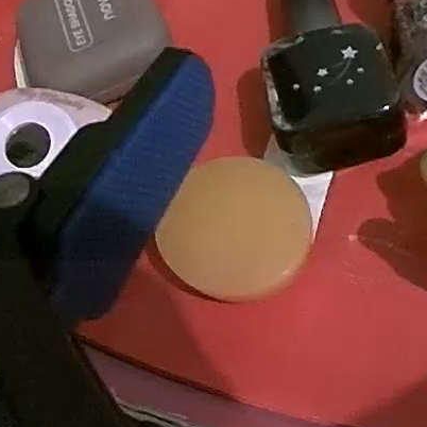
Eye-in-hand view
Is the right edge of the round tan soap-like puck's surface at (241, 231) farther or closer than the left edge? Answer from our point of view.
Closer.
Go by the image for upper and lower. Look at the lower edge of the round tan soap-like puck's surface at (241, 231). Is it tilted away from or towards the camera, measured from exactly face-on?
Towards the camera.
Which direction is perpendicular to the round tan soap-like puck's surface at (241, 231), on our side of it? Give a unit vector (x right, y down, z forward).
x=-0.28, y=-0.40, z=-0.87
